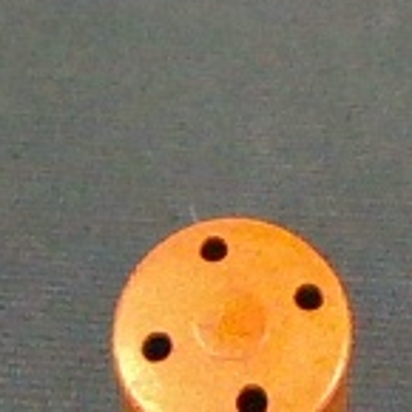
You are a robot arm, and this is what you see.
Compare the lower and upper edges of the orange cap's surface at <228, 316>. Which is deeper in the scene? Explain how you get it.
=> Normal (right, down, forward): [-0.02, -0.59, -0.80]
Result: upper
